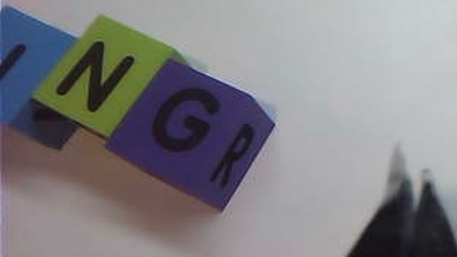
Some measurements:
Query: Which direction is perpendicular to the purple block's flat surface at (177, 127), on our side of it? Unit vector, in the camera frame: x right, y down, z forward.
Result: [-0.29, -0.30, -0.91]
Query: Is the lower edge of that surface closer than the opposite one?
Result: yes
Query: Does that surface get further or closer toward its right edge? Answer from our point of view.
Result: closer
